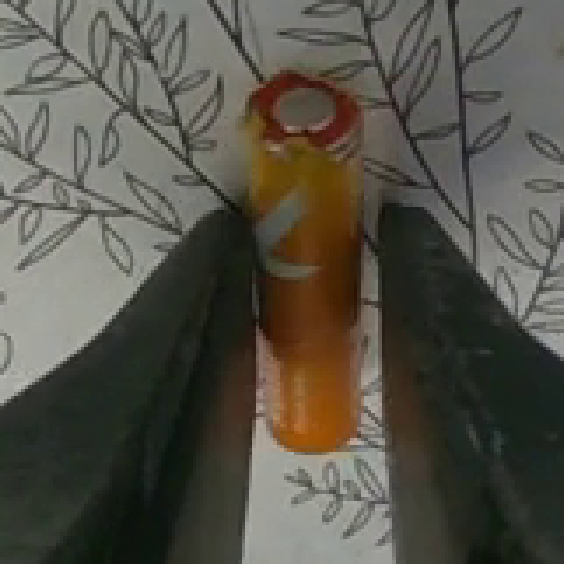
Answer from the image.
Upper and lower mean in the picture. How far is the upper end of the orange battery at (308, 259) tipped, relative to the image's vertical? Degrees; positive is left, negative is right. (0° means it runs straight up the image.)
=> 3
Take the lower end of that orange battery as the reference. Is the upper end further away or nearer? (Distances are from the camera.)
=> nearer
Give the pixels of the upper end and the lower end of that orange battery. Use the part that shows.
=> (298, 74) and (317, 451)
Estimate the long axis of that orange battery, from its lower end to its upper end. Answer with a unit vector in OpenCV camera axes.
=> (-0.05, -0.75, -0.66)
